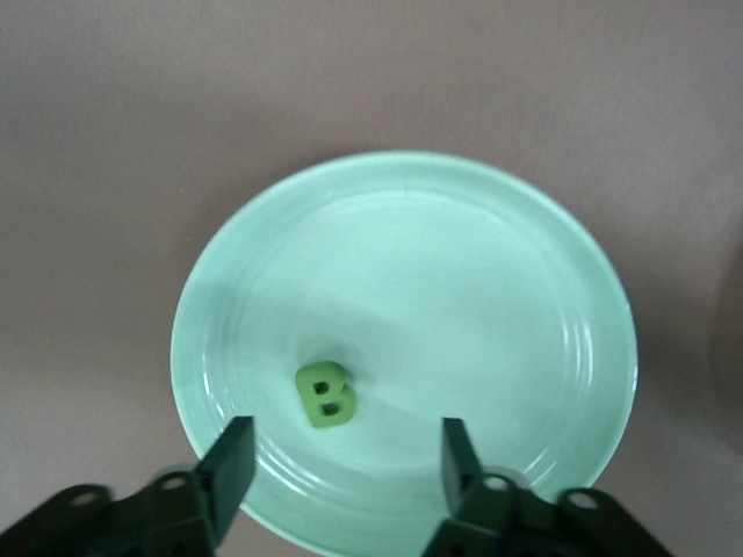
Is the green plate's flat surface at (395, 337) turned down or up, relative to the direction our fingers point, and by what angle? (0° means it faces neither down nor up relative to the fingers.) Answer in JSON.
{"direction": "down", "degrees": 13}
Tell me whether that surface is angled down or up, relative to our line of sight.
down
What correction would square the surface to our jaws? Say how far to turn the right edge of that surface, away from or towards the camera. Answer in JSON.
{"turn": "away", "degrees": 3}
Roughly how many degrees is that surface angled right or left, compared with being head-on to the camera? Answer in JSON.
{"direction": "left", "degrees": 1}
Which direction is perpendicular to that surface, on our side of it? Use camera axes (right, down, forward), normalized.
(-0.06, 0.30, -0.95)
